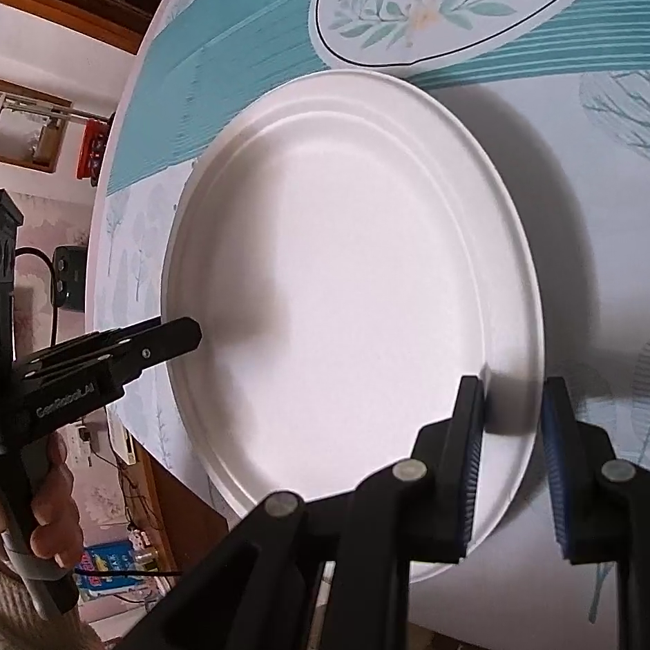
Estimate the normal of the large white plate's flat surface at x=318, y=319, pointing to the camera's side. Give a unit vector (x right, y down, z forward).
(-0.68, 0.06, -0.73)
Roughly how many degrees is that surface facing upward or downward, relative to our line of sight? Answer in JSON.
{"direction": "down", "degrees": 4}
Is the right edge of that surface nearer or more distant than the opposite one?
Nearer.
